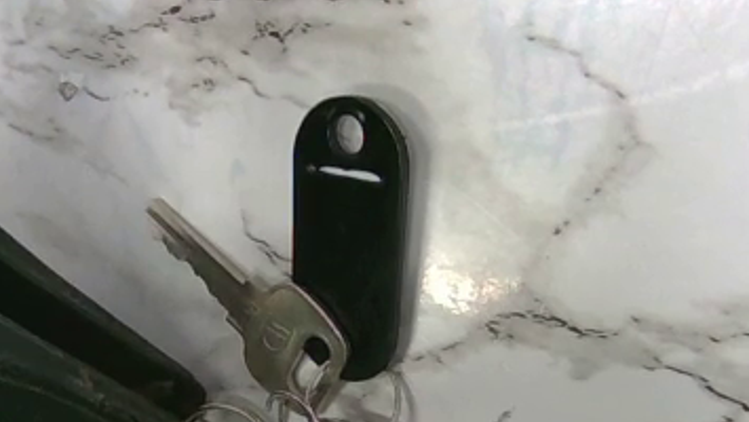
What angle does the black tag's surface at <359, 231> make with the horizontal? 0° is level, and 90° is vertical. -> 4°
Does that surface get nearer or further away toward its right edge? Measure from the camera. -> nearer
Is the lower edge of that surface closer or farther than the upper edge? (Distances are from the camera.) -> farther
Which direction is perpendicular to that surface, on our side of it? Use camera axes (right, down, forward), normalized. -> (-0.51, 0.17, -0.84)
